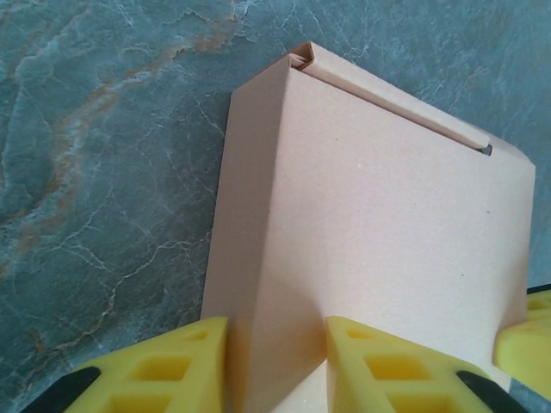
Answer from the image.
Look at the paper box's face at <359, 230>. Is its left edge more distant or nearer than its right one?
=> Nearer.
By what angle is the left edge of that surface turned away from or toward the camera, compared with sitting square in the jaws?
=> 33 degrees toward.
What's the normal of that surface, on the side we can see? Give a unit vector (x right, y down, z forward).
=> [0.53, 0.02, -0.85]
